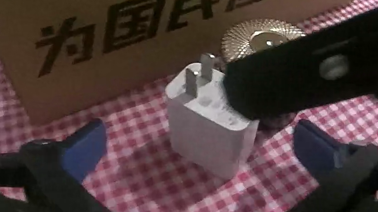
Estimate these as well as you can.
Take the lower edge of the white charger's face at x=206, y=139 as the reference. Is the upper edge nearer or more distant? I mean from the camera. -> Nearer.
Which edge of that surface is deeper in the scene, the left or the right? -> Left.
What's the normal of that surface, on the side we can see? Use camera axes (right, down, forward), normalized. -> [-0.58, 0.64, -0.50]
